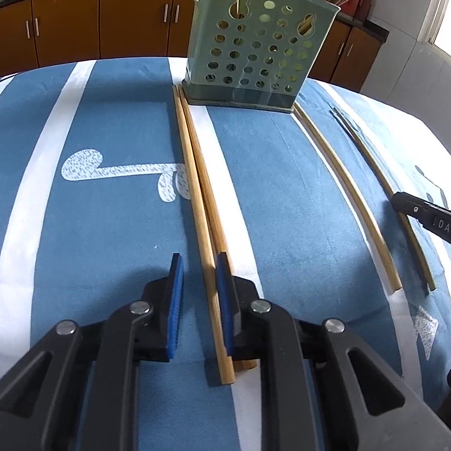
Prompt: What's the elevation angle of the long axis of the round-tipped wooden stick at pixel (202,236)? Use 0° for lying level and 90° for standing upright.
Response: 1 degree

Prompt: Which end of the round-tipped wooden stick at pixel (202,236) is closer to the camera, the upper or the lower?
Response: lower

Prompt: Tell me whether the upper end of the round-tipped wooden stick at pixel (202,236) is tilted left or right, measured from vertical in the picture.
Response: left

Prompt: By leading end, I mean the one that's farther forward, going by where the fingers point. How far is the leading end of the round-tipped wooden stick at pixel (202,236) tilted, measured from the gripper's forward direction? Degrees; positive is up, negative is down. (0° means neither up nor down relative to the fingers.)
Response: 40

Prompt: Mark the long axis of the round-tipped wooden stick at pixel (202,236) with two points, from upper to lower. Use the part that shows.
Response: (177,86) and (228,384)

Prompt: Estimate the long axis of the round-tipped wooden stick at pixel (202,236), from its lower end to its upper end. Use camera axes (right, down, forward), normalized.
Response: [-0.20, -0.86, 0.46]

